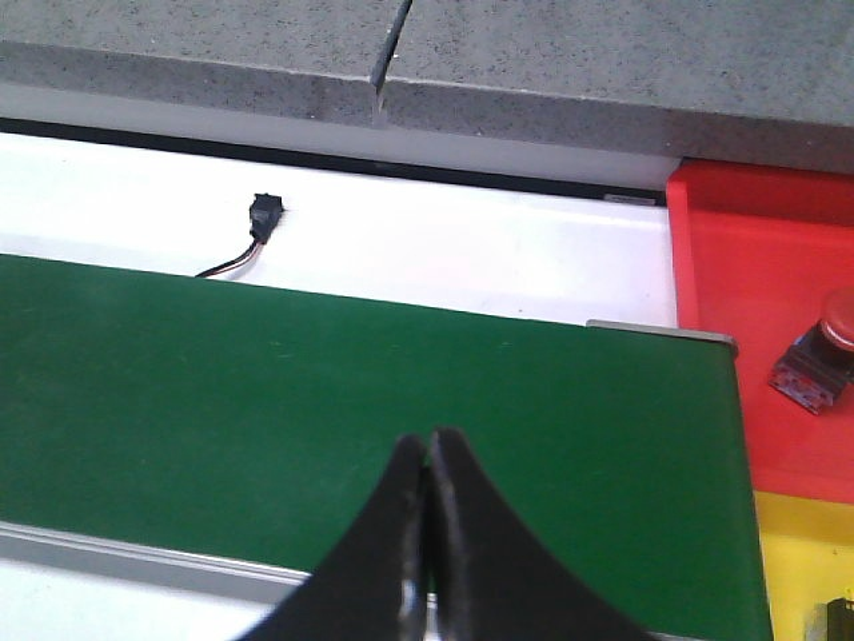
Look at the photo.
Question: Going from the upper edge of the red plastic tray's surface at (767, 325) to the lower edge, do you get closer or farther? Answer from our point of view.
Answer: closer

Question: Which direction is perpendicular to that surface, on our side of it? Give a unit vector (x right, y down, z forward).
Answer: [0.02, -0.59, -0.81]

